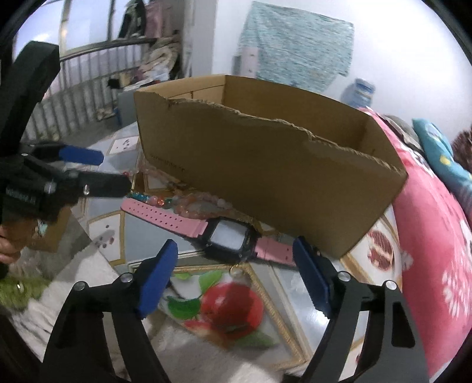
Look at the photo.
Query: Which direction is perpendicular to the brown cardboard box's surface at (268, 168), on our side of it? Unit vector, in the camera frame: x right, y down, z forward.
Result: (-0.52, 0.56, -0.64)
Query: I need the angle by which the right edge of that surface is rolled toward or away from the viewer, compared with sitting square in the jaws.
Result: toward by 32 degrees
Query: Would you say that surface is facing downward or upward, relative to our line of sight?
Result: down
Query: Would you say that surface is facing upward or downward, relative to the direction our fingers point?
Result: down
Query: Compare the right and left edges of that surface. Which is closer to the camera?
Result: right
